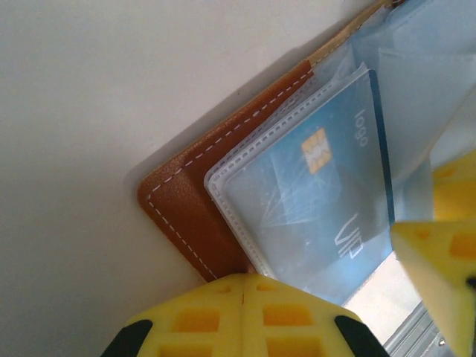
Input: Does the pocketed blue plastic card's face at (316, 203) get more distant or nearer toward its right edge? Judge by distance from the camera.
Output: More distant
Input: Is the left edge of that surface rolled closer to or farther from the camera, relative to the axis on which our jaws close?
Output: Closer to the camera
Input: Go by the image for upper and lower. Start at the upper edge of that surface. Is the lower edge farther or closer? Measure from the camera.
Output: Farther
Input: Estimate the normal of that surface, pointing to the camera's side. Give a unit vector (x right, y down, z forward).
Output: x=0.53, y=0.31, z=-0.79
